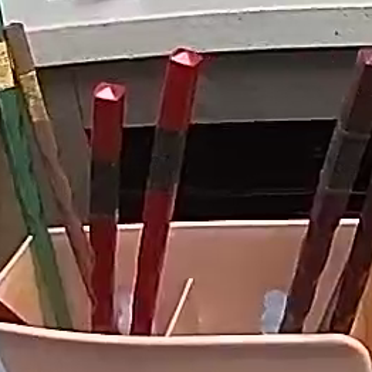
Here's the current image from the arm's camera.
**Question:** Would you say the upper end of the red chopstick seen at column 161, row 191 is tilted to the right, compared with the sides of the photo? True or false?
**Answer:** True.

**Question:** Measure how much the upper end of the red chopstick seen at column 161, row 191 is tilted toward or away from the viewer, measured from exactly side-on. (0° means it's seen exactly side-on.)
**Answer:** Toward by 40 degrees.

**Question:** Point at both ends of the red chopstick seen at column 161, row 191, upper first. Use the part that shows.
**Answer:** column 187, row 48 and column 140, row 335

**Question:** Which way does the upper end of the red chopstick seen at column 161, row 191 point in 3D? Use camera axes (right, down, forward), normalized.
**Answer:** (0.14, -0.77, -0.62)

